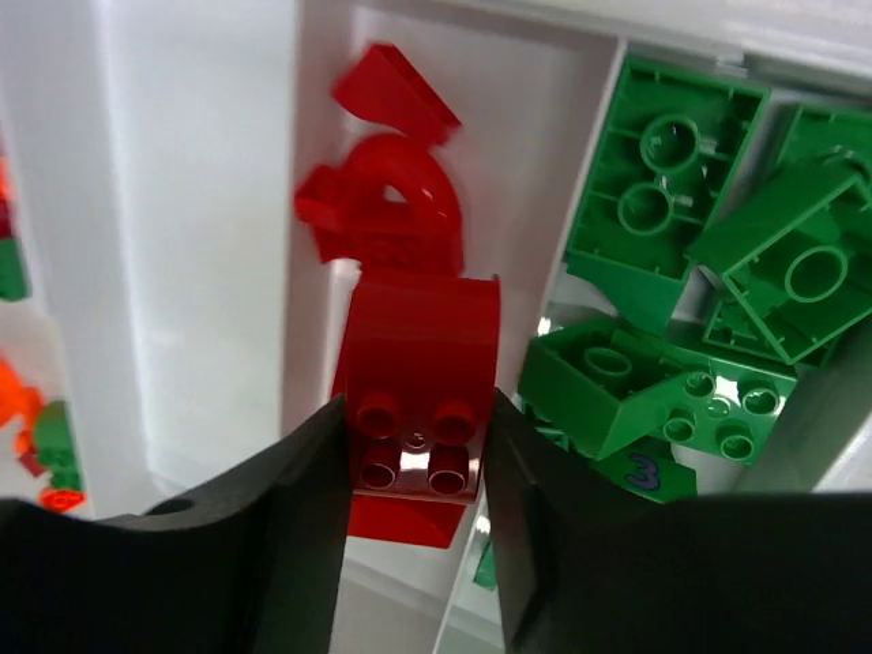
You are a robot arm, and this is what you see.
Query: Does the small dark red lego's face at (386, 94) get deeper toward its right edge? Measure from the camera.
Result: no
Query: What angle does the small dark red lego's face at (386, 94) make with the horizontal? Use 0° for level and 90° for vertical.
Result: 4 degrees
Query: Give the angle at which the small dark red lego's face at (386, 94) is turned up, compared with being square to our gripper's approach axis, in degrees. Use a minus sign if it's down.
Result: 23
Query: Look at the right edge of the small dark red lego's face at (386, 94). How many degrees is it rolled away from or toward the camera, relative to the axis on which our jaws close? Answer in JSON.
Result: {"direction": "toward", "degrees": 16}
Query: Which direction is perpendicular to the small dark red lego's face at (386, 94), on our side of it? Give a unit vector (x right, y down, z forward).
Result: (-0.27, 0.44, -0.85)
